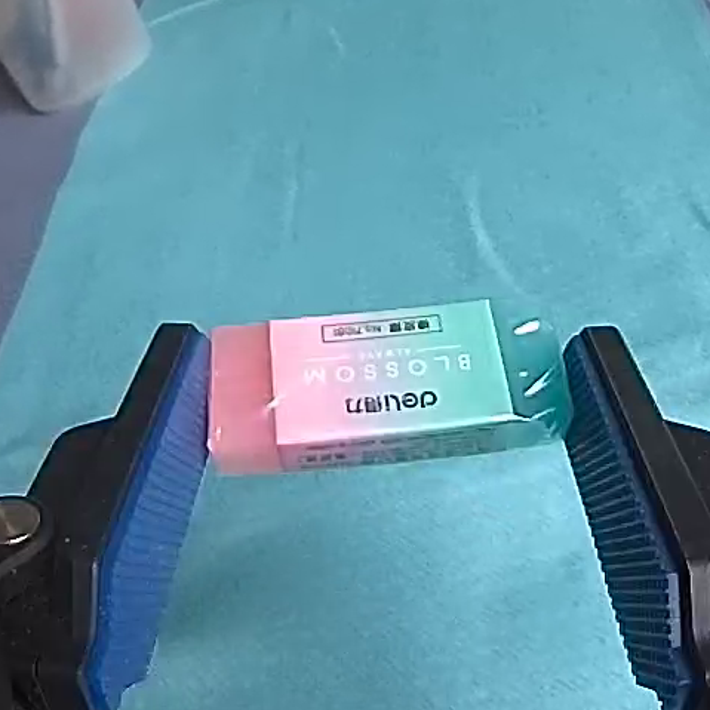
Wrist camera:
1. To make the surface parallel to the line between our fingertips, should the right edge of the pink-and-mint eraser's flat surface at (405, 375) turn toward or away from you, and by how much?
0 degrees
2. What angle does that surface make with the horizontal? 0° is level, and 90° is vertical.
19 degrees
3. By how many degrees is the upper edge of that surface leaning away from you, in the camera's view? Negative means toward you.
27
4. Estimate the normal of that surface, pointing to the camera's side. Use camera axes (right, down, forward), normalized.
x=-0.03, y=-0.47, z=-0.88
